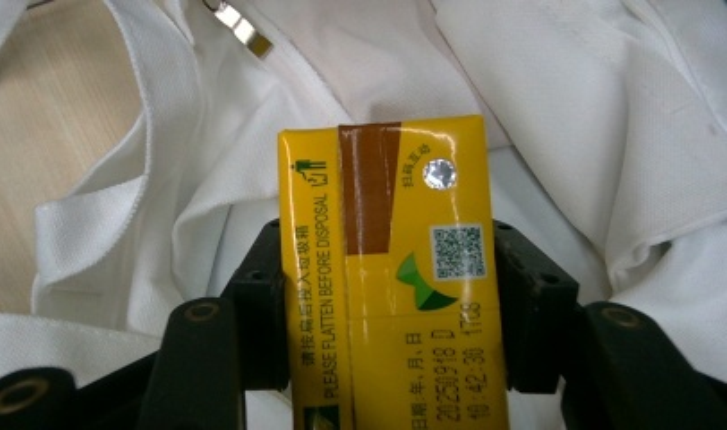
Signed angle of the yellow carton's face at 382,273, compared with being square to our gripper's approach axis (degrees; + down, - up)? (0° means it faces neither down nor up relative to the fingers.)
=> -19
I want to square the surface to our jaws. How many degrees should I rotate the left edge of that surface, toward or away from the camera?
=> Turn it toward the camera by 5 degrees
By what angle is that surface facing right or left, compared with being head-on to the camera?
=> 0 degrees
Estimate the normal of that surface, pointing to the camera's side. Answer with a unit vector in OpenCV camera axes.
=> x=-0.04, y=-0.03, z=-1.00
